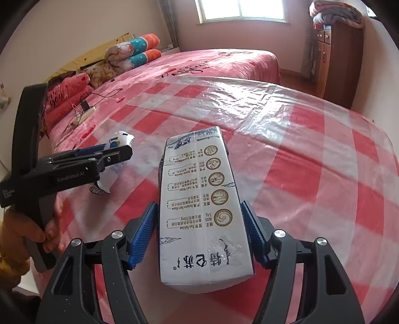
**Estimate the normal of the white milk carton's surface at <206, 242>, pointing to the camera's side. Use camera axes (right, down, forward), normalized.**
[-0.21, -0.73, -0.65]

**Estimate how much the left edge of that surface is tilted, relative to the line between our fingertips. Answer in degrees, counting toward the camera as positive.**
-12

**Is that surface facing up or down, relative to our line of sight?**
up

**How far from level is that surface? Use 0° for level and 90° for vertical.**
9°

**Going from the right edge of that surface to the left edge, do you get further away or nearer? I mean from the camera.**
further away

